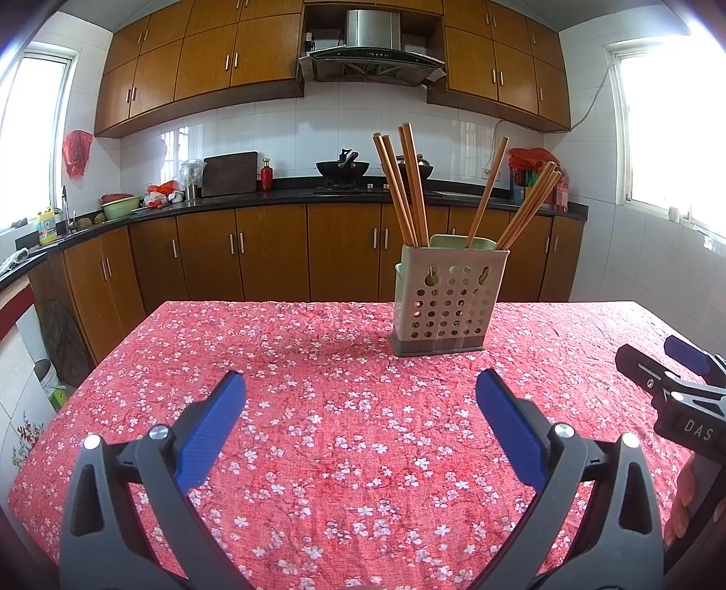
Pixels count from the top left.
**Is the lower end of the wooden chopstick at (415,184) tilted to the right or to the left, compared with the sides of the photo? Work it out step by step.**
Ends: lower (425,246); upper (402,123)
Result: to the right

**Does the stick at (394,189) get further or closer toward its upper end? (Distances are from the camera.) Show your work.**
Ends: upper (376,133); lower (410,246)
Axis, lower to upper (right, down, forward): x=-0.31, y=-0.70, z=-0.64
Result: closer

